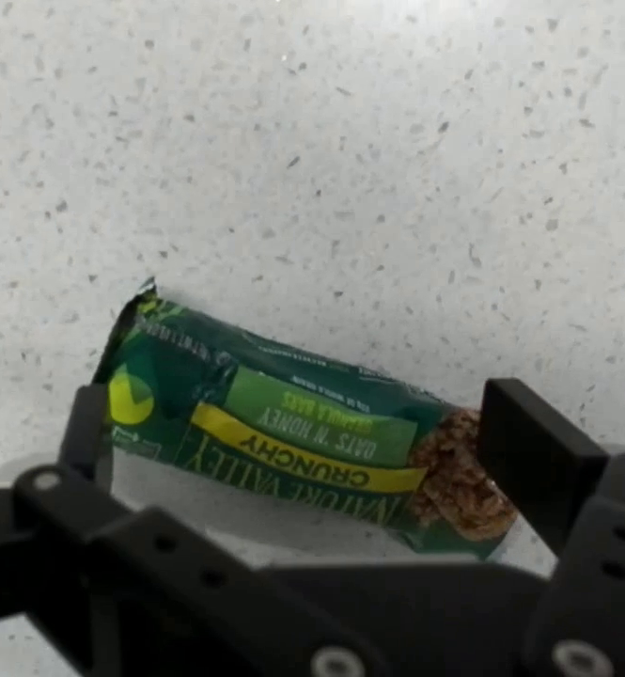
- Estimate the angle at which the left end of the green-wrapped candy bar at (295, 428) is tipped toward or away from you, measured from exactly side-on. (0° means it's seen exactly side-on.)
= 21° toward me
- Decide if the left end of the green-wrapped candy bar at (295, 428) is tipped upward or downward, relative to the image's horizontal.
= upward
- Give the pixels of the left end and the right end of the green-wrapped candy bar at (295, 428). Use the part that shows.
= (100, 362) and (519, 503)
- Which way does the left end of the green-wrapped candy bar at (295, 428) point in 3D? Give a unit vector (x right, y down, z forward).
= x=-0.90, y=-0.32, z=-0.31
